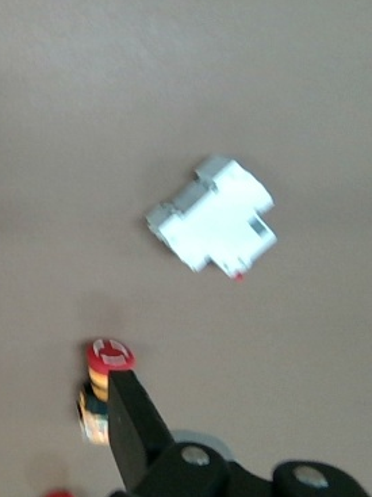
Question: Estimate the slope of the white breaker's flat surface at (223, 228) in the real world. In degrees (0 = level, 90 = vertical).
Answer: 1°.

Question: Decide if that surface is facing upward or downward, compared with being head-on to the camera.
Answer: Down.

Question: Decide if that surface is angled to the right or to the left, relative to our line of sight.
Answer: Right.

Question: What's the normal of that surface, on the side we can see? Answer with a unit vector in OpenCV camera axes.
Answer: x=0.32, y=0.32, z=-0.89

